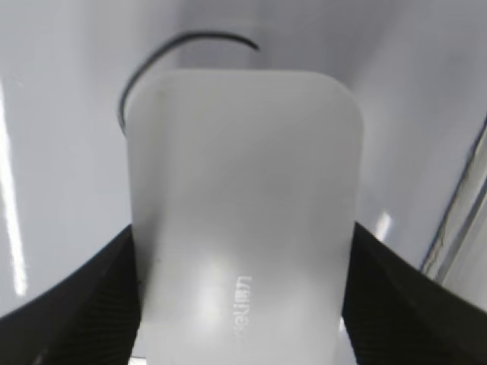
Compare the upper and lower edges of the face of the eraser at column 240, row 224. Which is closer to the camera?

The upper edge.

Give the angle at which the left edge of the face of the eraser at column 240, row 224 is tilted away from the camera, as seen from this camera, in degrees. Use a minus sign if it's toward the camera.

0

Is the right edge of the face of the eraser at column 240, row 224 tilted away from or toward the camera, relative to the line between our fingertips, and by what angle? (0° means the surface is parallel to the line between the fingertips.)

1° toward the camera.

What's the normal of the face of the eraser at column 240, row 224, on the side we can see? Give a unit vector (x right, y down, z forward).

(0.01, 0.33, -0.94)

